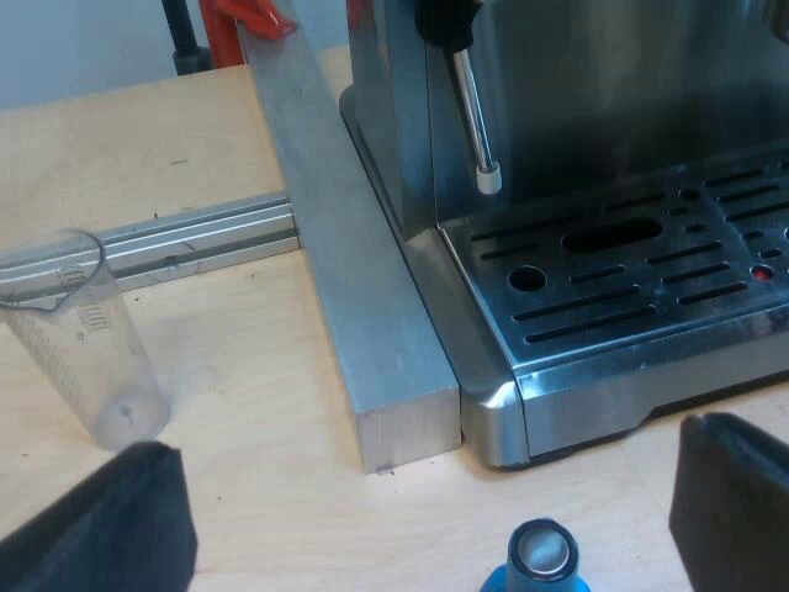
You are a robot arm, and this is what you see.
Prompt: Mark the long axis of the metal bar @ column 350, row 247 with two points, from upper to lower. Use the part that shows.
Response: column 267, row 18 and column 425, row 458

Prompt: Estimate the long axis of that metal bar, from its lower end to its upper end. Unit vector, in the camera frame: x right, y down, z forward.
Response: (-0.26, -0.66, 0.70)

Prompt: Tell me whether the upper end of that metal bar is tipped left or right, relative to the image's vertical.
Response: Left.

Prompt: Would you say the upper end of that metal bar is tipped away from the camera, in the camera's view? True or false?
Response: True.

